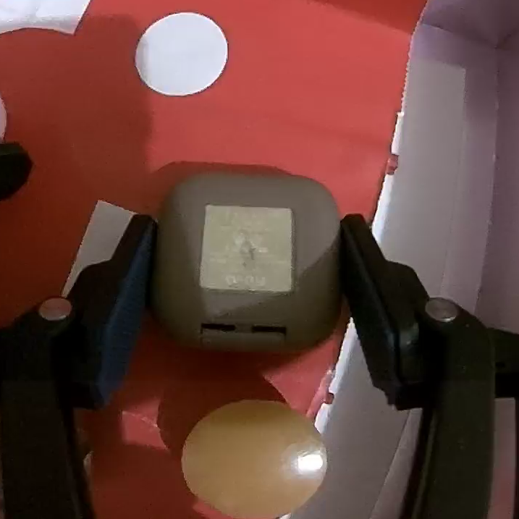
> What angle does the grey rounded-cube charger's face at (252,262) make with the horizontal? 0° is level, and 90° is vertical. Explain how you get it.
Normal (right, down, forward): x=0.02, y=-0.19, z=-0.98
Up: x=0.06, y=-0.05, z=-1.00
Result: 9 degrees
